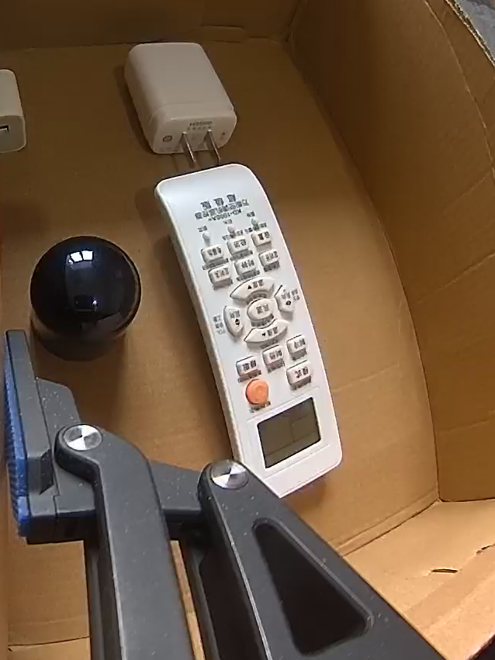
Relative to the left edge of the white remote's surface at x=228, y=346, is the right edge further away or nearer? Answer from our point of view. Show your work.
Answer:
Normal (right, down, forward): (0.47, -0.14, -0.87)
Result: further away
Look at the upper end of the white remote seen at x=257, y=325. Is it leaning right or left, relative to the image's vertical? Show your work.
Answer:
Ends: upper x=197, y=164; lower x=294, y=491
Result: left
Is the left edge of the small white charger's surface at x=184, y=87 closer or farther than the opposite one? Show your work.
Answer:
Normal (right, down, forward): (0.42, -0.22, -0.88)
Result: closer
